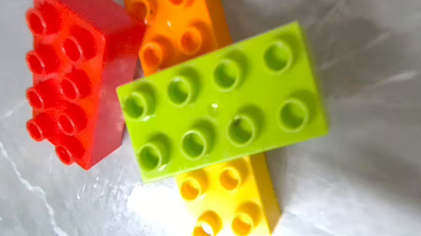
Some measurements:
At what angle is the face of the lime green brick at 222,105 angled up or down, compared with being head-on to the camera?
6 degrees down.

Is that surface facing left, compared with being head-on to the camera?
Yes.

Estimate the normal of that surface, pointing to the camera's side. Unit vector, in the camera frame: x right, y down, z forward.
(-0.39, 0.13, -0.91)

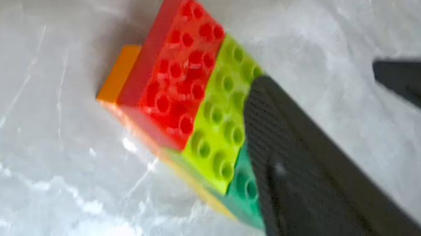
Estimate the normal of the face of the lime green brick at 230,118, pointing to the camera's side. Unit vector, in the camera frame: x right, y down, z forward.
(0.67, 0.10, -0.74)

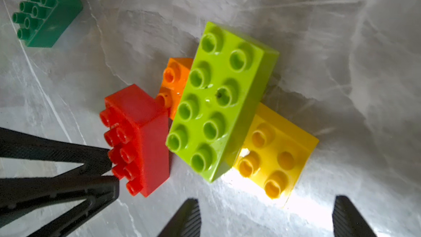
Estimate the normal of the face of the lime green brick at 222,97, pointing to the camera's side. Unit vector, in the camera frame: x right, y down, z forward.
(-0.60, 0.18, -0.78)

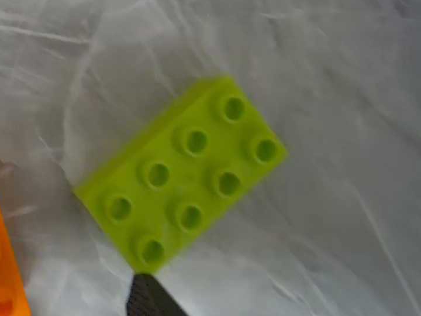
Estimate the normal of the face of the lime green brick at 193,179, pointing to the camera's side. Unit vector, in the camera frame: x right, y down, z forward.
(0.48, 0.08, -0.87)

